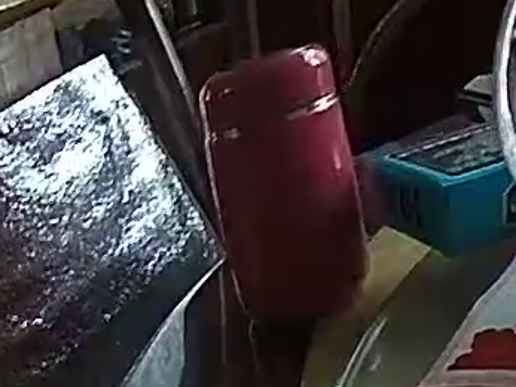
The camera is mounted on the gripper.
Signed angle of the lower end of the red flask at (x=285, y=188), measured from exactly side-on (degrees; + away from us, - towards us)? 9
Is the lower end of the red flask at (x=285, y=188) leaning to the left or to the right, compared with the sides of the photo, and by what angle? right by 9 deg
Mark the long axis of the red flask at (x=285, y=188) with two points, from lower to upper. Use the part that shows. (x=311, y=325) and (x=267, y=52)
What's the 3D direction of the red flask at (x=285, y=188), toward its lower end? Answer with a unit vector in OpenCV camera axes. x=0.24, y=0.96, z=0.15
